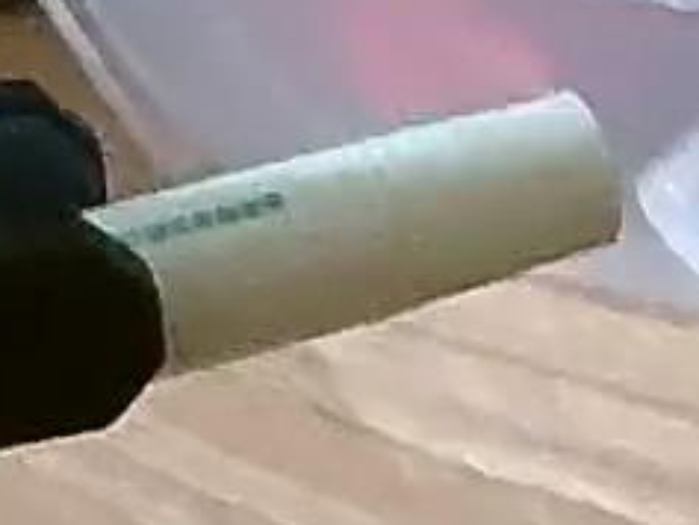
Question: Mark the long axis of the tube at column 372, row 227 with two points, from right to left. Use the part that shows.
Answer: column 623, row 148 and column 121, row 304

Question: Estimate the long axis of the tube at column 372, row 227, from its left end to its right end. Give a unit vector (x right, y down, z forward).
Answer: (0.90, -0.29, 0.32)

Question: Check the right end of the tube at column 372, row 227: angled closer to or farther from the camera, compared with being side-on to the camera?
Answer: farther

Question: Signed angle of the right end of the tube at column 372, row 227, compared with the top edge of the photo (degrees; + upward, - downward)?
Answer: 17

